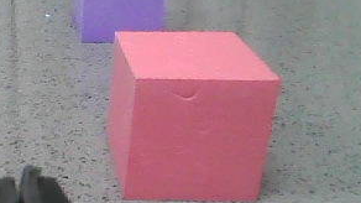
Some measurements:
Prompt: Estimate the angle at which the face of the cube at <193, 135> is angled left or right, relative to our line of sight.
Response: 14° right

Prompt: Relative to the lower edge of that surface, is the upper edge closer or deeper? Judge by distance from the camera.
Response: closer

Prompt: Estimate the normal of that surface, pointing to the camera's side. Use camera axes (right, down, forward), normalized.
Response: x=0.20, y=0.43, z=-0.88

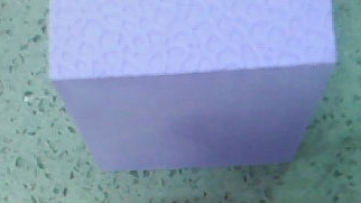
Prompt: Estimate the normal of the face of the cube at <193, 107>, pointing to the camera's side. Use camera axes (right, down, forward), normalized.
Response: x=0.03, y=0.89, z=-0.45

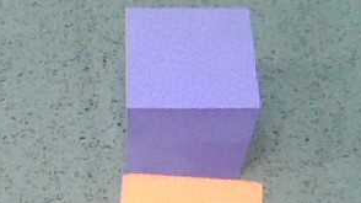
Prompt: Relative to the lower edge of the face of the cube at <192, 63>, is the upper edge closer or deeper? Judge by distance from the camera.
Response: deeper

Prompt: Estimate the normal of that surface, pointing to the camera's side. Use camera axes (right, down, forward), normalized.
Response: x=0.06, y=-0.64, z=-0.76

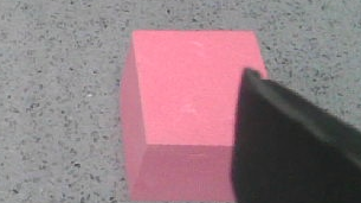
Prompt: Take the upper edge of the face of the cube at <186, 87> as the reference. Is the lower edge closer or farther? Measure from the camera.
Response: closer

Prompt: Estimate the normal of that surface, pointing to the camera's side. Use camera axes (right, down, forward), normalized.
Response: x=0.18, y=-0.51, z=-0.84

